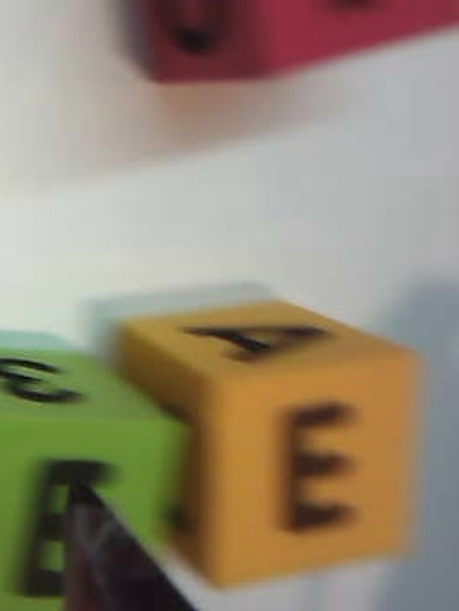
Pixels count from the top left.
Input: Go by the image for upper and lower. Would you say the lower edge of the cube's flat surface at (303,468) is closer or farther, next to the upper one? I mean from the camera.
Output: Farther.
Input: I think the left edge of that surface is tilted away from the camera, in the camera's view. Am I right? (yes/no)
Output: No.
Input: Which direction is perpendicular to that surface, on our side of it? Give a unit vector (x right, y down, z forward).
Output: (0.52, 0.23, -0.82)
